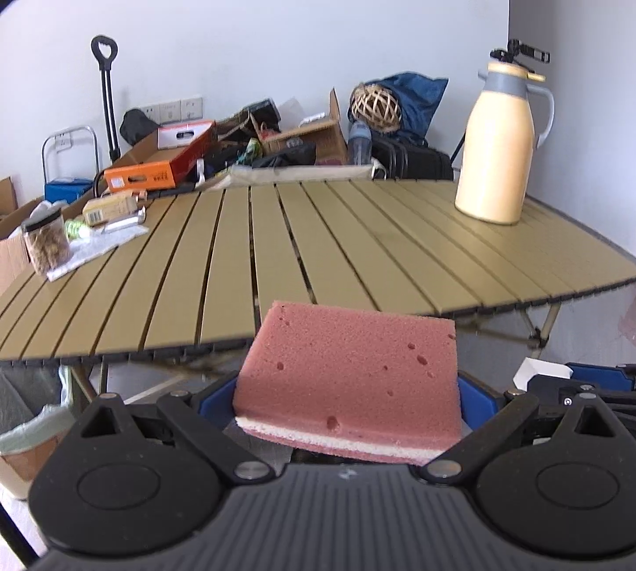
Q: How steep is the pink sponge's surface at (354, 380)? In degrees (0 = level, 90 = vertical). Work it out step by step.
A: Normal (right, down, forward): [-0.06, -0.75, -0.66]
Up: [-0.01, -0.85, -0.53]
Result: 10°.
